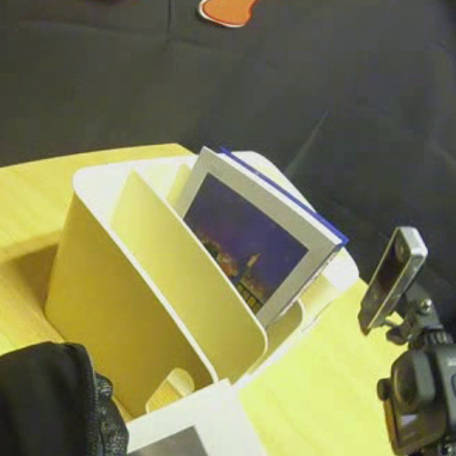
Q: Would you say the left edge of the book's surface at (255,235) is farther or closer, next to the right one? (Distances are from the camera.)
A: Farther.
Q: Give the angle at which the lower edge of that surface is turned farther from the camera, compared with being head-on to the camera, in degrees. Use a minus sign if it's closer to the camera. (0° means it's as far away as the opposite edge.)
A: 9
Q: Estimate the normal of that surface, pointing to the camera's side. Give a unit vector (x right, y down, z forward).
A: x=-0.54, y=0.12, z=-0.84
